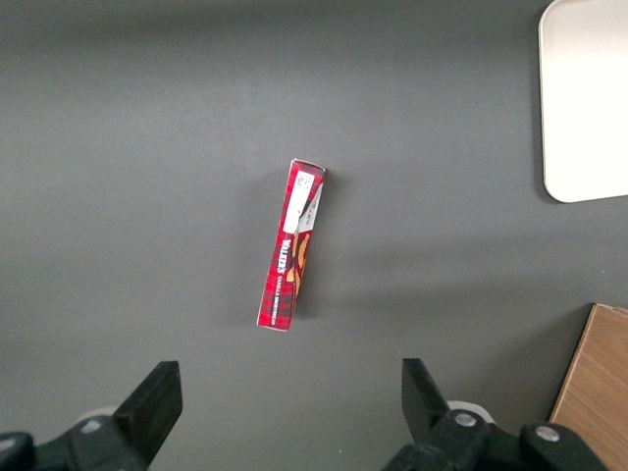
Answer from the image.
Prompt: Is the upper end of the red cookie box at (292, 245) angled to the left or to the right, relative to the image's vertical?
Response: right

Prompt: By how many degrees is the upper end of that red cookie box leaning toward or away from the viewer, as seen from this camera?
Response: 14 degrees toward

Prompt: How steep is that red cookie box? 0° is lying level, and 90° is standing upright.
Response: 1 degree

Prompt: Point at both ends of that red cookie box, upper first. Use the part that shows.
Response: (310, 162) and (274, 329)

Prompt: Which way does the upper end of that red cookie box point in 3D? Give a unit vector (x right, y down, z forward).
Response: (0.22, -0.96, -0.19)

